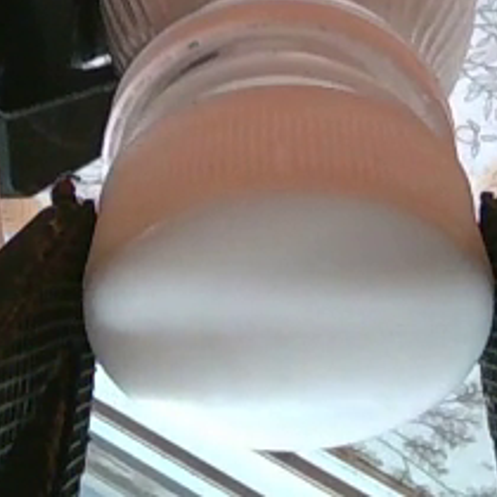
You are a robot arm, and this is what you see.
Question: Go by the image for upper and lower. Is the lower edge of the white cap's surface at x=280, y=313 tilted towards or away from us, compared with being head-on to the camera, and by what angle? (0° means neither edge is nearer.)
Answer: away by 45°

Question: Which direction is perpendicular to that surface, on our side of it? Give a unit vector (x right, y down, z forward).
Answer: [-0.01, 0.66, -0.75]

